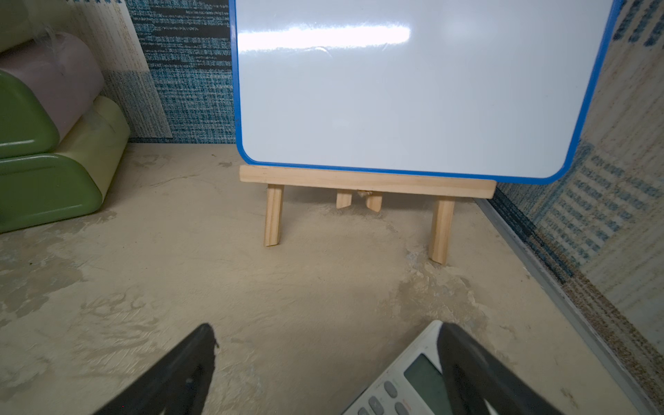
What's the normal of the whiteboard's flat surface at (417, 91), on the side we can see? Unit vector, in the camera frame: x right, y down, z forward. [-0.04, 0.29, -0.96]
